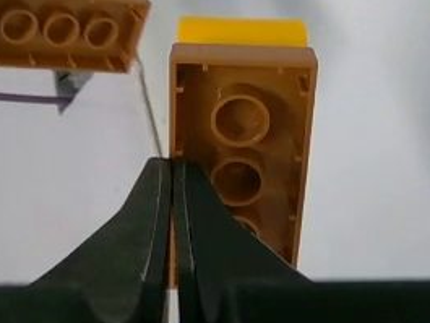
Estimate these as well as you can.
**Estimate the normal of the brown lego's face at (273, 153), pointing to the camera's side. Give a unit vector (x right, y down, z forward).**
(-0.07, 0.44, -0.89)

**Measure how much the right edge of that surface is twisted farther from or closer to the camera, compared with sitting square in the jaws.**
7 degrees closer

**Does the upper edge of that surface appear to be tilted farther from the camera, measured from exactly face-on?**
No

